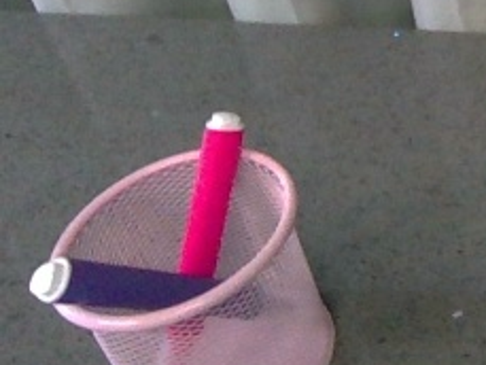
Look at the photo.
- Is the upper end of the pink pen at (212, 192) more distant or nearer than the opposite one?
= Nearer.
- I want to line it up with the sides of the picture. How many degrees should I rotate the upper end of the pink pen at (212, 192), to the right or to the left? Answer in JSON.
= {"turn": "left", "degrees": 12}
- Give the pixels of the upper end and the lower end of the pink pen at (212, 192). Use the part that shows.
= (228, 113) and (194, 276)
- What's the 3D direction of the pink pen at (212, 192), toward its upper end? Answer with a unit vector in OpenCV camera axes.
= x=0.13, y=-0.96, z=-0.25
